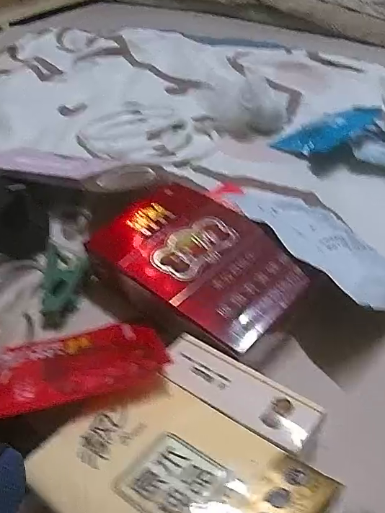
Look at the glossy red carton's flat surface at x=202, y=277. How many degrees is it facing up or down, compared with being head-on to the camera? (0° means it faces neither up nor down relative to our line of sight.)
42° up
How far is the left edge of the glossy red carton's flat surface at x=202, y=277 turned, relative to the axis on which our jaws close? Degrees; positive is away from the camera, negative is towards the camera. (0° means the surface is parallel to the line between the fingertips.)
3
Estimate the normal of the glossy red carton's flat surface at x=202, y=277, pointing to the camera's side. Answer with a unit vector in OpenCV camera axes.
[-0.08, -0.70, -0.71]
